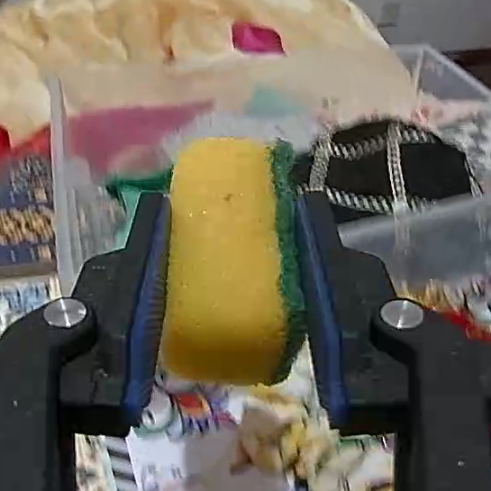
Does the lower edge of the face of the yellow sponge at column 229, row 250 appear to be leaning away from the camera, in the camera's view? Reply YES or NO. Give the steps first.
Normal (right, down, forward): x=0.04, y=-0.57, z=-0.82
Result: NO
